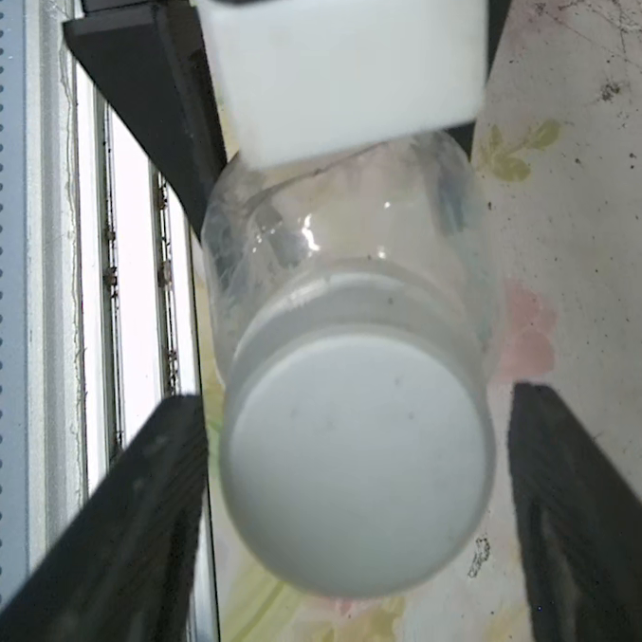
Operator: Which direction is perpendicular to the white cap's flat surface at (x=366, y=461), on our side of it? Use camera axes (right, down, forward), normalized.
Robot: x=-0.03, y=0.45, z=-0.89
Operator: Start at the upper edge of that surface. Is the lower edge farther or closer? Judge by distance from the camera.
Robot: farther
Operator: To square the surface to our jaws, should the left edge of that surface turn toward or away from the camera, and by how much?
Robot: turn it 1° away from the camera
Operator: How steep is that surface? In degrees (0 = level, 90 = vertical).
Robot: 23°
